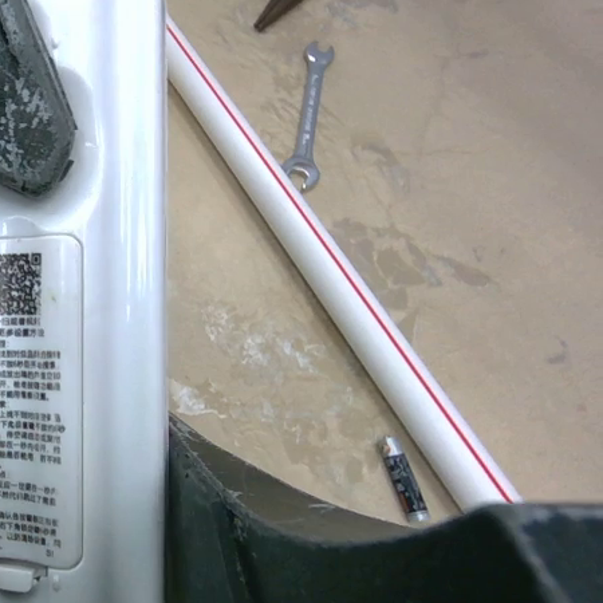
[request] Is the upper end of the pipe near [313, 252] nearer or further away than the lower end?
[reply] Further away.
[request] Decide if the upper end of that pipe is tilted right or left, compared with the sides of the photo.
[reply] Left.
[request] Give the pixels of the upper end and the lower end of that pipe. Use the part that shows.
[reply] [154, 29] and [495, 511]
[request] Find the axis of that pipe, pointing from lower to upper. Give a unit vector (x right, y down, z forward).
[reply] [-0.51, -0.83, 0.25]
